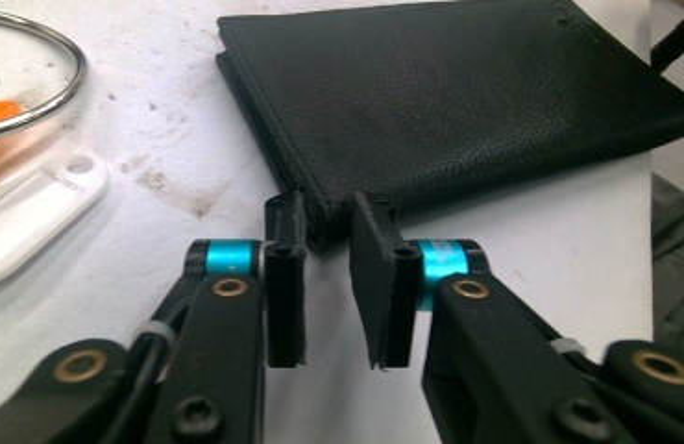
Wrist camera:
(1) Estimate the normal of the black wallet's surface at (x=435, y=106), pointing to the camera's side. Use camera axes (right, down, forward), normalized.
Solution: [0.26, -0.49, -0.83]
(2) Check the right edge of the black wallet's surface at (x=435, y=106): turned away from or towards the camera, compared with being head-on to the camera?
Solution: Away from the camera
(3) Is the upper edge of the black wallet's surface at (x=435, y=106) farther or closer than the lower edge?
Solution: Farther
